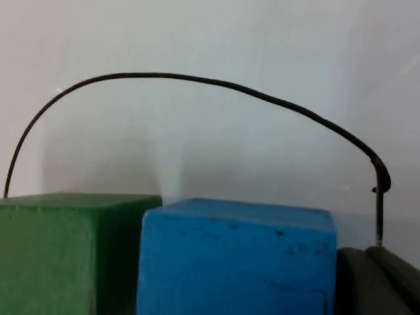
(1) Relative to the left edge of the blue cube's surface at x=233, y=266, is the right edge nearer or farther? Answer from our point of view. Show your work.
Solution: Normal (right, down, forward): [-0.21, -0.12, -0.97]
Result: nearer
